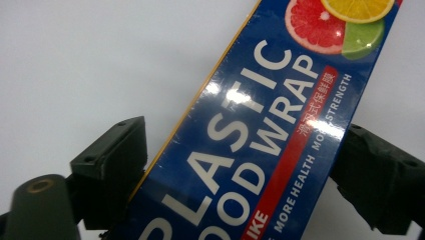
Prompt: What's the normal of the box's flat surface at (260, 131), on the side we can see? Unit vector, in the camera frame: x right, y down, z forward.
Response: (-0.07, -0.25, -0.96)

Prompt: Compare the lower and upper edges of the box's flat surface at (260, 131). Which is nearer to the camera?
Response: Lower.

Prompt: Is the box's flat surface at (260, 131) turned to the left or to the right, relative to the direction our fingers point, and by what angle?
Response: Left by 5 deg.

